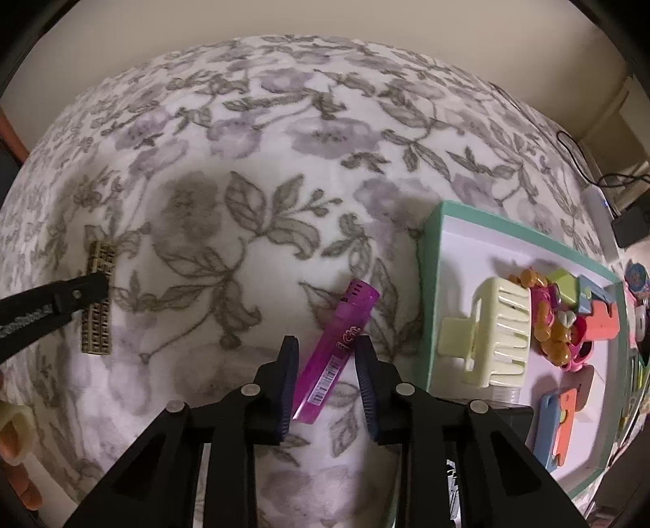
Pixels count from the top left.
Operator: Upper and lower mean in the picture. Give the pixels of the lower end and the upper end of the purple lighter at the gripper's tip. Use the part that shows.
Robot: (296, 420) and (365, 283)
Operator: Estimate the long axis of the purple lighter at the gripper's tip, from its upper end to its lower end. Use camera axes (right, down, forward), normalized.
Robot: [-0.45, 0.84, -0.30]
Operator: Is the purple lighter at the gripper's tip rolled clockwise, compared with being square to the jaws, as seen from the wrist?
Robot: Yep.
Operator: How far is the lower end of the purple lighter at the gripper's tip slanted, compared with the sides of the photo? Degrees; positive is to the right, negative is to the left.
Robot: -27
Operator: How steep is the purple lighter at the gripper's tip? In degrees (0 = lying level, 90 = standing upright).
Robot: 2 deg.
